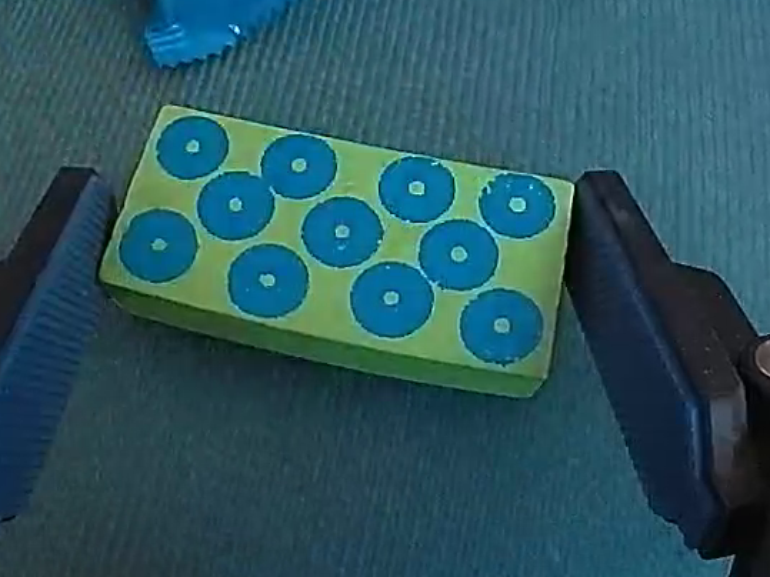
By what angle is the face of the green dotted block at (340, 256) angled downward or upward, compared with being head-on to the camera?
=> 16 degrees upward
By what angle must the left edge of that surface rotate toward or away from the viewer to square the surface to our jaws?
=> Turn it 5 degrees toward the viewer
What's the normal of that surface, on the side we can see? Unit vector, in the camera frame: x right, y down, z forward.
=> [-0.03, -0.23, -0.97]
